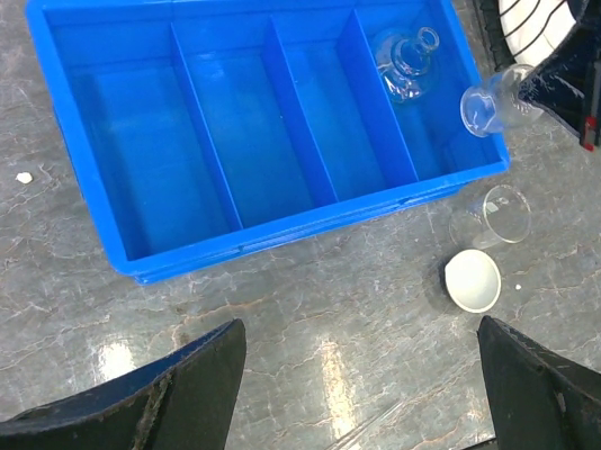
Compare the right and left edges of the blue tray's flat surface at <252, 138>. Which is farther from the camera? the right edge
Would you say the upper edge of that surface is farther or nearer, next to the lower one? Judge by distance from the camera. farther
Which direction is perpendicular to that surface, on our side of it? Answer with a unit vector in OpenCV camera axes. (0.23, -0.25, -0.94)
